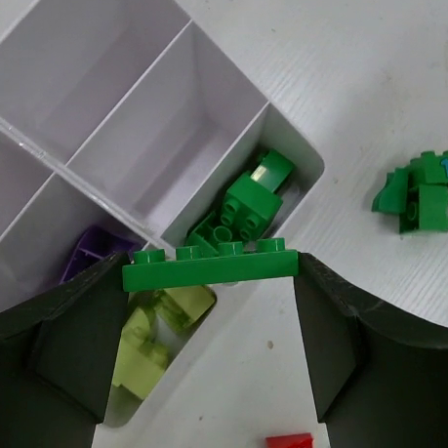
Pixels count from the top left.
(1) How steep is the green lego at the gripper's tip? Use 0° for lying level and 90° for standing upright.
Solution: 5 deg
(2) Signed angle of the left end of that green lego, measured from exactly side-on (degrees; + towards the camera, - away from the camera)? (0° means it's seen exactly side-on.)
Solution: 2
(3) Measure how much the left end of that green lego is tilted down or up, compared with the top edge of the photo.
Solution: 6 deg down
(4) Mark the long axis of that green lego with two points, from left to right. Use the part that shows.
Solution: (122, 276) and (297, 257)
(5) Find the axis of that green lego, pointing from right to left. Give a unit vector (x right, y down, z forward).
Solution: (-0.99, 0.10, -0.08)
